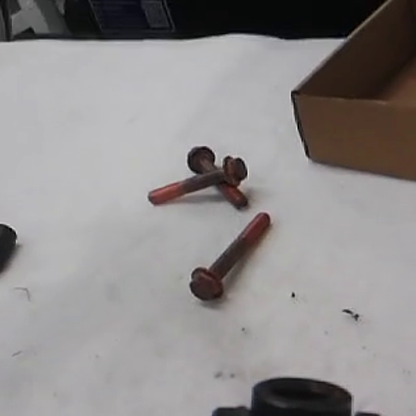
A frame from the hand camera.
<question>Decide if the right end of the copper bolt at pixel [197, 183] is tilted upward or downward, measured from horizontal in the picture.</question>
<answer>upward</answer>
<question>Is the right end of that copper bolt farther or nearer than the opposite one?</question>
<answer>nearer</answer>
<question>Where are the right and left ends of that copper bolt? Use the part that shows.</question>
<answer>[246, 166] and [148, 199]</answer>
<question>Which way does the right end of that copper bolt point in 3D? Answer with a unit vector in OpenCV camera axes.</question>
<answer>(0.83, -0.27, -0.49)</answer>
